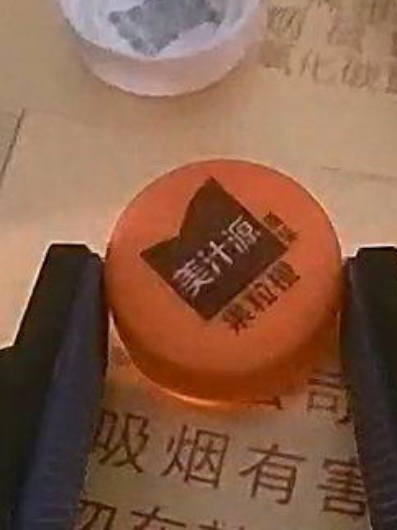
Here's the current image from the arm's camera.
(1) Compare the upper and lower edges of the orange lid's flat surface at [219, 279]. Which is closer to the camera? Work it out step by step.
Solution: Normal (right, down, forward): [-0.03, -0.33, -0.94]
Result: the lower edge
